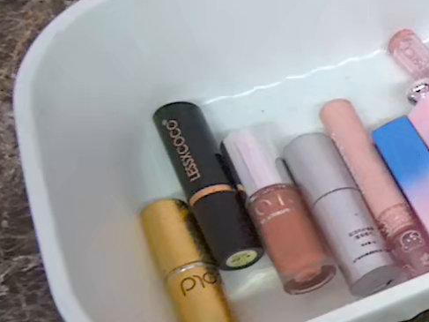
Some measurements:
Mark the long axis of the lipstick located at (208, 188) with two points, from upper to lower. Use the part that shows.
(170, 103) and (243, 267)
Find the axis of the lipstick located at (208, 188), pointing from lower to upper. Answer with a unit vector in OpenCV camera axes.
x=-0.29, y=-0.79, z=0.53
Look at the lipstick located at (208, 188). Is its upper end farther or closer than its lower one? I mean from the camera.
farther
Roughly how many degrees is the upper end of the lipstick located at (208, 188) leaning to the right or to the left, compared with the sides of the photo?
24° to the left
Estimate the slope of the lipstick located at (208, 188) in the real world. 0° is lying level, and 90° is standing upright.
3°
